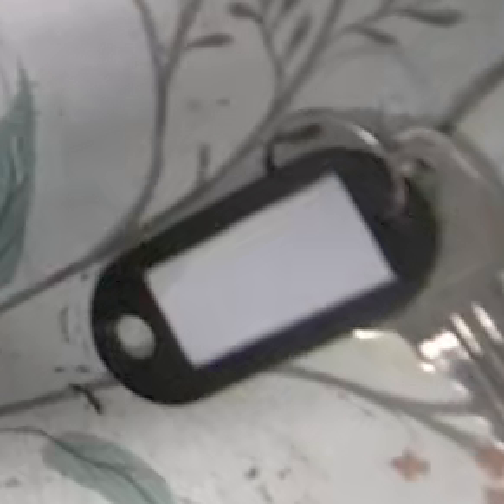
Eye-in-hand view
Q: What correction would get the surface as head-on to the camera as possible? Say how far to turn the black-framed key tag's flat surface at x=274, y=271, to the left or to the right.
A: Turn it 15° right.
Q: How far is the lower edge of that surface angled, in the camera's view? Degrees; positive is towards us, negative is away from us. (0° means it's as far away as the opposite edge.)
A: -11
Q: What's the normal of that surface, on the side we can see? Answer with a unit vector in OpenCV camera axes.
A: [-0.27, 0.18, -0.95]
